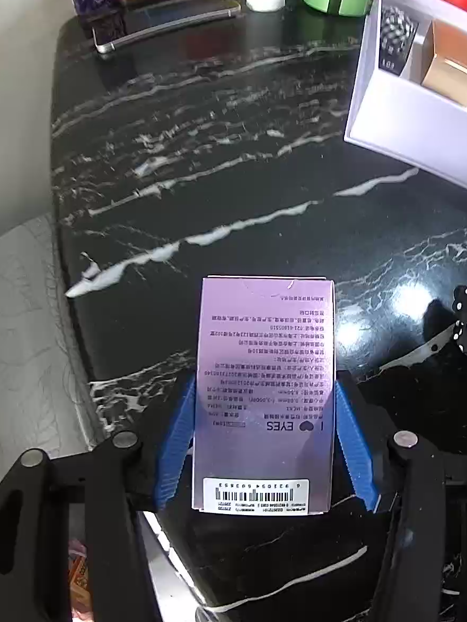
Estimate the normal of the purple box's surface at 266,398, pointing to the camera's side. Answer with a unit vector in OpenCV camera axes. [-0.08, -0.24, -0.97]
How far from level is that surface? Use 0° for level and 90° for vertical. 3 deg
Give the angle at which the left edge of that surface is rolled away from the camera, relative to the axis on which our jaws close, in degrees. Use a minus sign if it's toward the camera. 1
